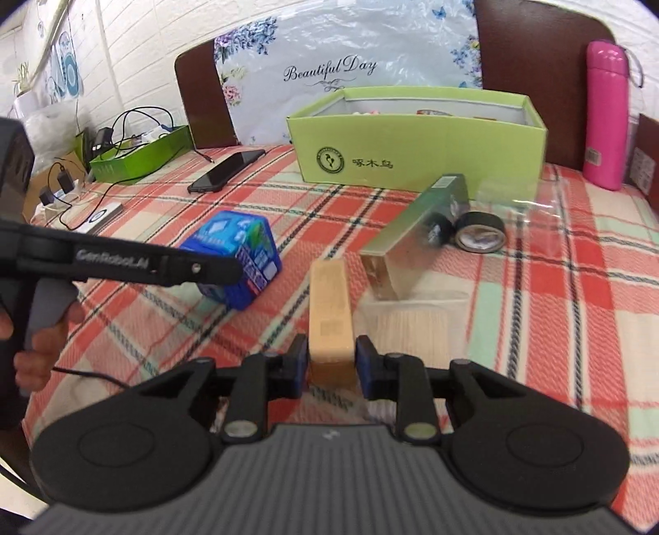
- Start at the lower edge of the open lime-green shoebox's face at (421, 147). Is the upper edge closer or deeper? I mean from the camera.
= closer
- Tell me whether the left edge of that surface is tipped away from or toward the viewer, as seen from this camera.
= away
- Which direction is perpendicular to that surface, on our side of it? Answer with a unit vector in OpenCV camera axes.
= x=-0.44, y=0.68, z=-0.59
